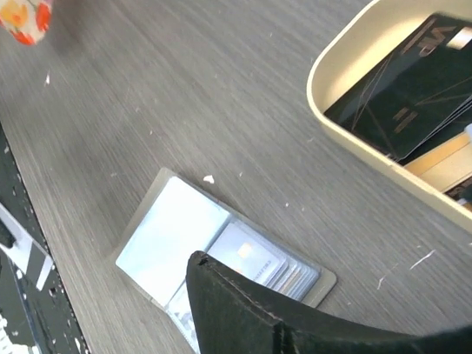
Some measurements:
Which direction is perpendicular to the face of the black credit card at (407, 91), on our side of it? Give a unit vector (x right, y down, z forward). x=-0.40, y=-0.34, z=-0.85
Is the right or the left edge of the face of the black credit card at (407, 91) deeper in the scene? the left edge
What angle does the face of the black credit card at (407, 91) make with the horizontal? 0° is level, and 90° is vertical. 6 degrees
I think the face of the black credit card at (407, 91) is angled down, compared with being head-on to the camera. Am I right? nope
